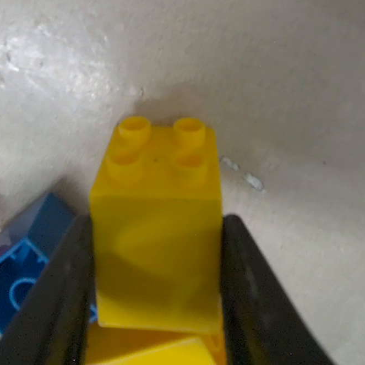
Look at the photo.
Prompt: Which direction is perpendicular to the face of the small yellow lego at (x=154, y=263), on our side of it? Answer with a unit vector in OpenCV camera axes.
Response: (-0.02, 0.51, -0.86)

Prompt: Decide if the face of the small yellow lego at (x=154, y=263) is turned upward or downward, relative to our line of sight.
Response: Downward

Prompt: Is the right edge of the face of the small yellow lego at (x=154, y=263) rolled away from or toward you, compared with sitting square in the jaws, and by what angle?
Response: 5 degrees toward me

